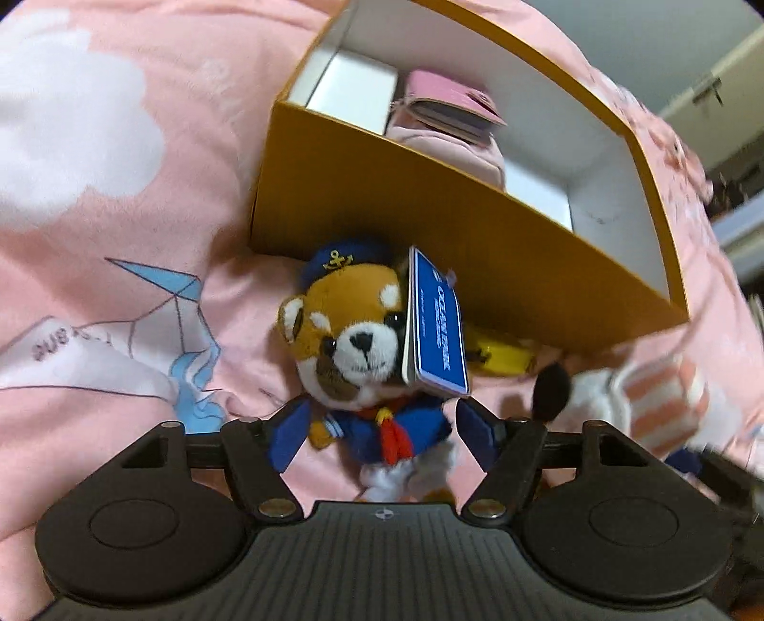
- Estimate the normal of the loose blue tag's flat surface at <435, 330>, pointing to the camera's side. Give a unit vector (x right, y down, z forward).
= (0.75, -0.35, -0.56)
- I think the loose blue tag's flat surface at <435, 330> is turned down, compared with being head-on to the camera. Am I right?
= no
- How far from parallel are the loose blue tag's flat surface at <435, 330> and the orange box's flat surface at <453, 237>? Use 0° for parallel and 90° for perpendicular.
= 79 degrees
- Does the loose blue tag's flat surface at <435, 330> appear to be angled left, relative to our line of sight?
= no
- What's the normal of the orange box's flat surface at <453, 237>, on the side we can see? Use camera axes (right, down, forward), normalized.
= (-0.14, 0.90, -0.41)
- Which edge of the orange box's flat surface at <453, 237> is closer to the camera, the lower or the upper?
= the upper edge
